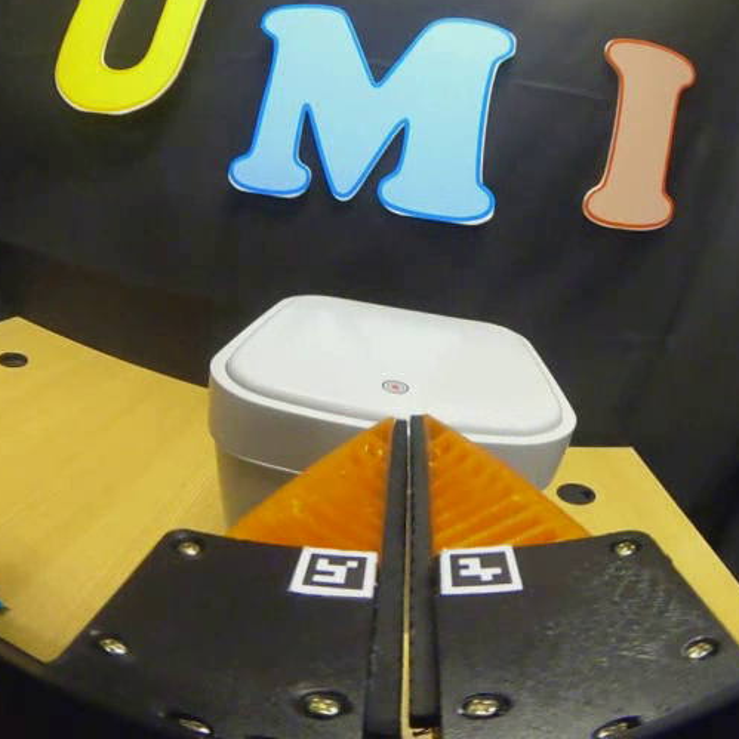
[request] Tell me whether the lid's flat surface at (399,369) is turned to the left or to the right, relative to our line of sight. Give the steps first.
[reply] Normal (right, down, forward): x=0.16, y=-0.88, z=-0.44
Result: right
